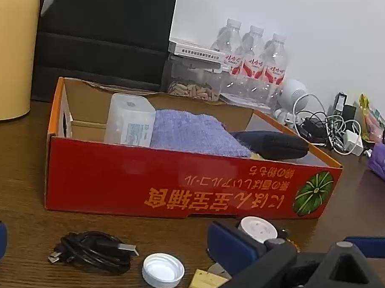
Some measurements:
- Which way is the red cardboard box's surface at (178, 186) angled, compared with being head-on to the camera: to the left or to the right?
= right
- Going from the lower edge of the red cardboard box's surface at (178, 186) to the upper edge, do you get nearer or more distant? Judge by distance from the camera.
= nearer
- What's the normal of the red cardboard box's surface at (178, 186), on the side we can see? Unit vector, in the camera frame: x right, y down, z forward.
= (0.33, 0.44, -0.84)
